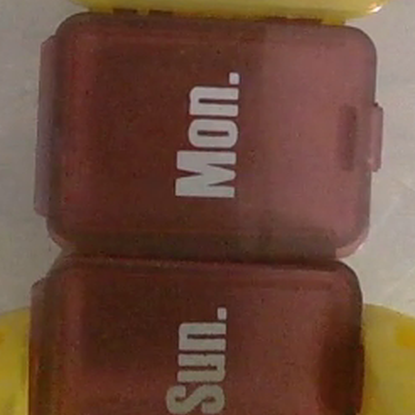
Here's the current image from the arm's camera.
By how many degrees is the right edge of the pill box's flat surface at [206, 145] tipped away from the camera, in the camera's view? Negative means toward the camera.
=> 8
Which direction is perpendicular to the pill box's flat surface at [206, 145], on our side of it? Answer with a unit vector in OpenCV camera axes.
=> x=0.13, y=0.20, z=-0.97
